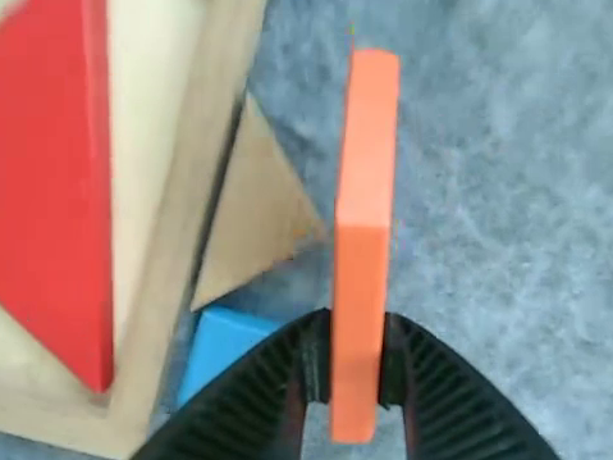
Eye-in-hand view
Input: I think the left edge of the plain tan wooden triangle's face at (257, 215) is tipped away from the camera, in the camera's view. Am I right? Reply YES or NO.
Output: YES
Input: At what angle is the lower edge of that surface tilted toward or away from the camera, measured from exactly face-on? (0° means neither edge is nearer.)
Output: away by 12°
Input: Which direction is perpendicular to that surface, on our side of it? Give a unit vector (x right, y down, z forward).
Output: x=-0.07, y=0.22, z=-0.97
